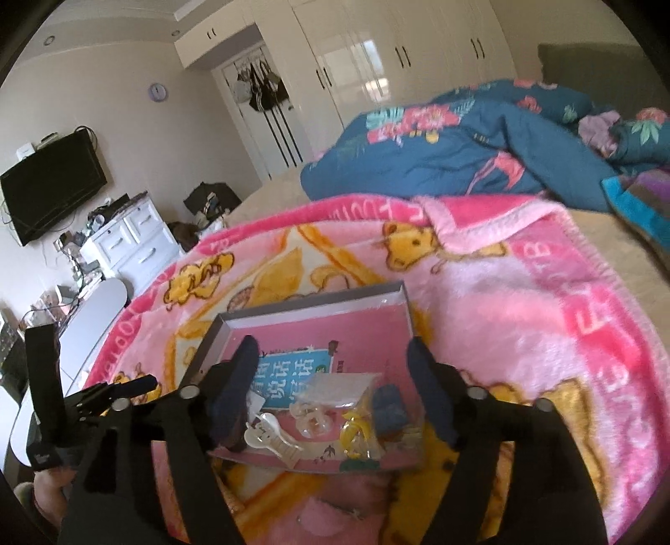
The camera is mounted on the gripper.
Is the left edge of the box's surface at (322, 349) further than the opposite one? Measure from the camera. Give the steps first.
Normal (right, down, forward): (-0.31, -0.78, -0.54)
Result: Yes.
